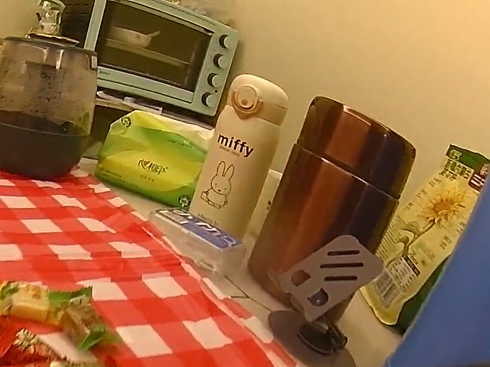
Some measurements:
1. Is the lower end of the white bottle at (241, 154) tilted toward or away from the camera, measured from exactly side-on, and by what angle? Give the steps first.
Ends: lower (216, 230); upper (263, 78)
Axis, upper to lower (right, down, forward): (-0.34, 0.93, 0.17)
Result: 7° away from the camera
